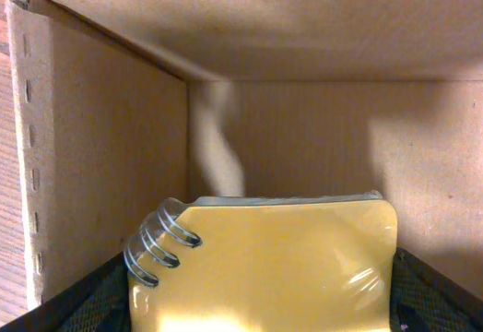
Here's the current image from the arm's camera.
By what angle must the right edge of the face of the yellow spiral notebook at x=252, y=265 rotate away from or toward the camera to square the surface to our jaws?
turn it 3 degrees toward the camera
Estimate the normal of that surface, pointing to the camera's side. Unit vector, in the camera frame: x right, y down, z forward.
[-0.01, -0.01, -1.00]
